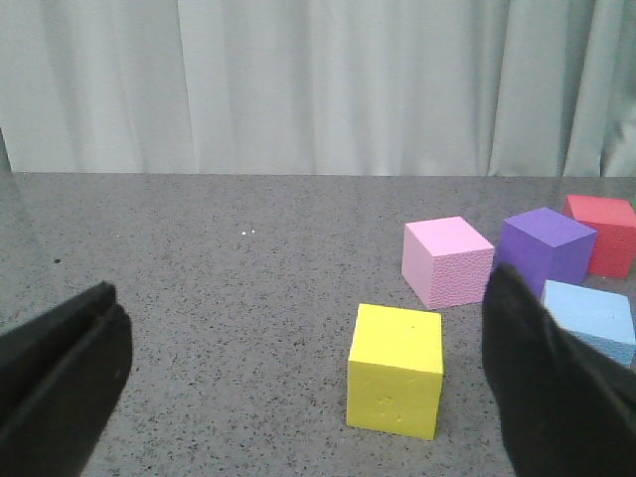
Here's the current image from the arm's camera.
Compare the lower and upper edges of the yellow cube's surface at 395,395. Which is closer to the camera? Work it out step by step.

Normal (right, down, forward): (-0.21, 0.50, -0.84)
Result: the upper edge

